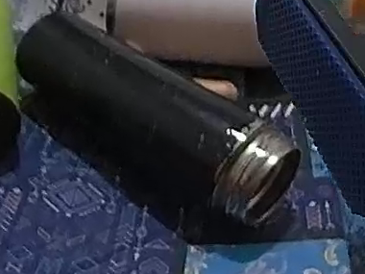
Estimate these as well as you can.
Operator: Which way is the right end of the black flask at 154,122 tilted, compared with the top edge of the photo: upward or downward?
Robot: down
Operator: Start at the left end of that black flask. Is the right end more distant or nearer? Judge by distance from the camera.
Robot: nearer
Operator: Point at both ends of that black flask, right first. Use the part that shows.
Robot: 286,201 and 25,34
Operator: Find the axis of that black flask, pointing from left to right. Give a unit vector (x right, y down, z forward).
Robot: x=0.73, y=0.49, z=-0.47
